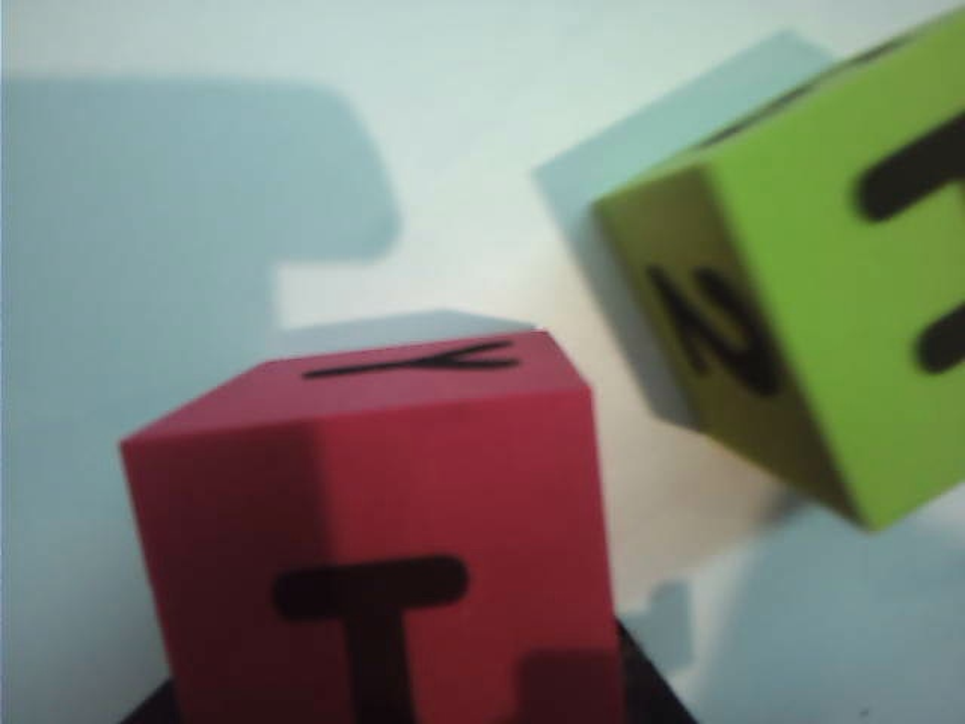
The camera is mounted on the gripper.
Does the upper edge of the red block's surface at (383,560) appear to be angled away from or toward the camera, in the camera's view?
toward the camera

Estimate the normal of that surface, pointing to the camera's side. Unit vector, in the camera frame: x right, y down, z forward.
[0.03, 0.16, -0.99]

